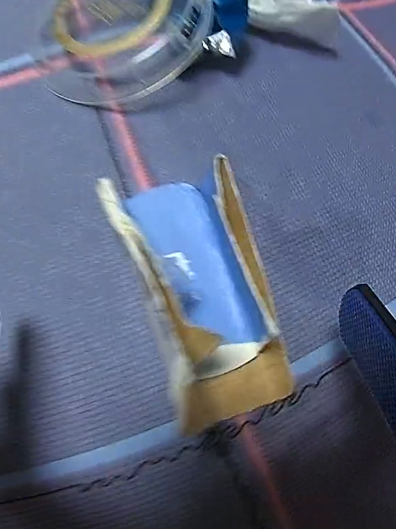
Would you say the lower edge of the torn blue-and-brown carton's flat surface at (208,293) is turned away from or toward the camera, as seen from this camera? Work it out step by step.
Normal (right, down, forward): [0.08, -0.34, -0.94]
Result: Toward
